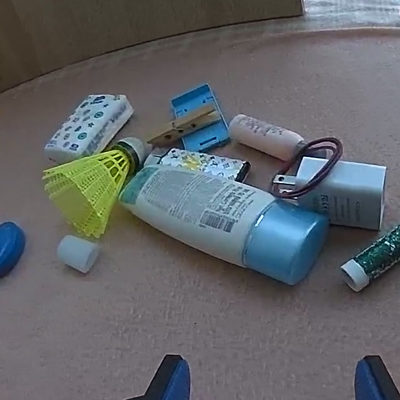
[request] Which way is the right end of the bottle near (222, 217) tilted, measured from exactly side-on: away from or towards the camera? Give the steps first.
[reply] Ends: right (317, 258); left (127, 178)
Axis, left to right (right, down, forward): (0.71, 0.29, -0.64)
Result: Towards
